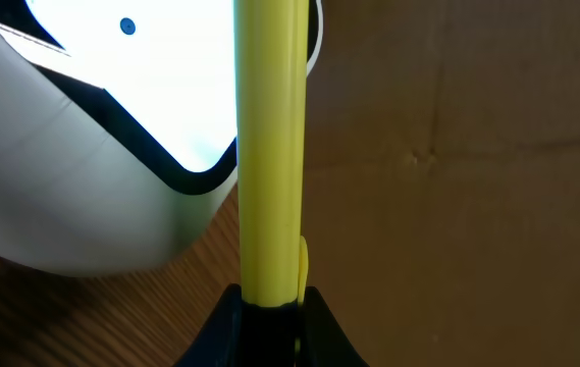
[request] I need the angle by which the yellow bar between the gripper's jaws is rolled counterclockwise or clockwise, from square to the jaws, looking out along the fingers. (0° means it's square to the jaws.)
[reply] 0 degrees
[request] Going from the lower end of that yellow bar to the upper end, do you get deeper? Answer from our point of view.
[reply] nope
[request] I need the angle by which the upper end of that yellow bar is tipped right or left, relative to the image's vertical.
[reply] 0 degrees
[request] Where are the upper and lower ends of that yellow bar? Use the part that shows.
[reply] [269, 0] and [272, 306]
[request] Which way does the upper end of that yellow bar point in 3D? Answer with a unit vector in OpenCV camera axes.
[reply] x=0.01, y=-0.94, z=-0.34
